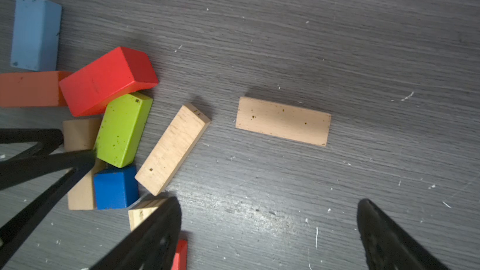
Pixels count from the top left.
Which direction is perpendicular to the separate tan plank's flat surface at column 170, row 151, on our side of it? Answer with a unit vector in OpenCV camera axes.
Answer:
[-0.25, 0.22, -0.94]
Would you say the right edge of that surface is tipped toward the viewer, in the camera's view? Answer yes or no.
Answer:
yes
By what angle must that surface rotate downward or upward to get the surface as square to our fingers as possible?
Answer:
turn it downward by 25°
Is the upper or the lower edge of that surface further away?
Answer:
the lower edge
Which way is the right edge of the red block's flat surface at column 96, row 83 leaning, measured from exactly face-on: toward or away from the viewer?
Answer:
toward the viewer
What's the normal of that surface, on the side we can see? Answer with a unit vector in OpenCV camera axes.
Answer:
[-0.24, 0.25, -0.94]
